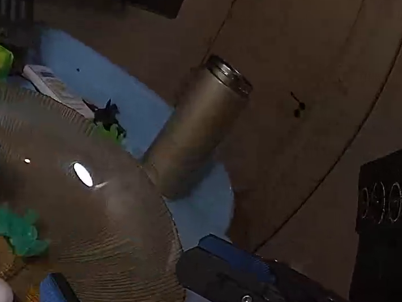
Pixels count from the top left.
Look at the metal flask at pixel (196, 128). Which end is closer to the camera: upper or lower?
upper
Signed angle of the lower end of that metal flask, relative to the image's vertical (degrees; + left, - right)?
30
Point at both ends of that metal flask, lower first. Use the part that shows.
(157, 190) and (229, 63)
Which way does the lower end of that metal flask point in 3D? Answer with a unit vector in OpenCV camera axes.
[-0.55, 0.77, 0.32]
